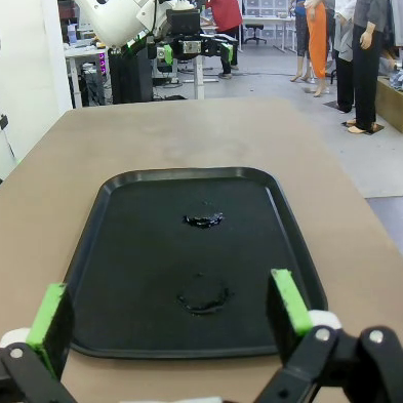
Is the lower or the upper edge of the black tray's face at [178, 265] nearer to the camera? Lower
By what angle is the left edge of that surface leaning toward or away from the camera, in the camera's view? 3° away
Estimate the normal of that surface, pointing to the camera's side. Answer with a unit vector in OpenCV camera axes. [-0.01, -0.84, -0.53]
